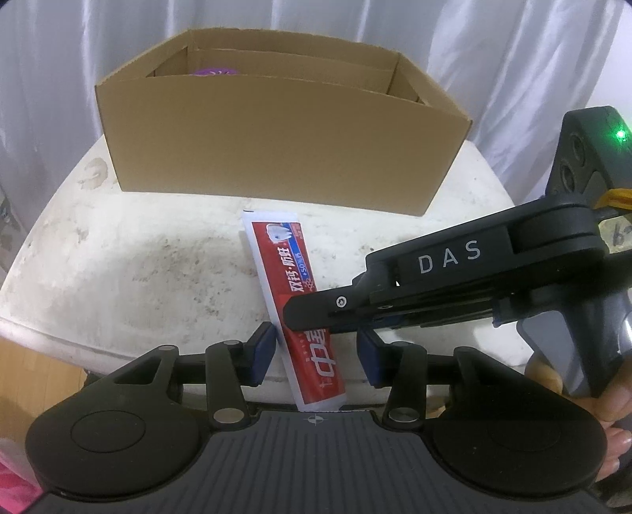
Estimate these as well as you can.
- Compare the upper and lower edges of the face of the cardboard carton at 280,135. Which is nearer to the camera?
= Upper
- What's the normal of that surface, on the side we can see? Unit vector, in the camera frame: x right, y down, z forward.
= [0.03, 0.80, -0.61]
